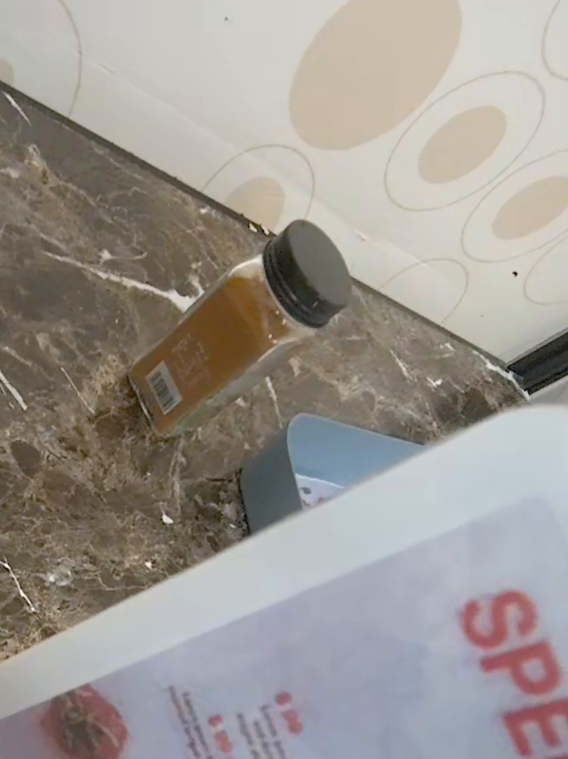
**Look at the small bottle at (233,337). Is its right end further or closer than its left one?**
closer

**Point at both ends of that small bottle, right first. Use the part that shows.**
(337,249) and (142,413)

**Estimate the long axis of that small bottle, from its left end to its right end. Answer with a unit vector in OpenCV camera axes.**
(0.76, -0.50, -0.41)

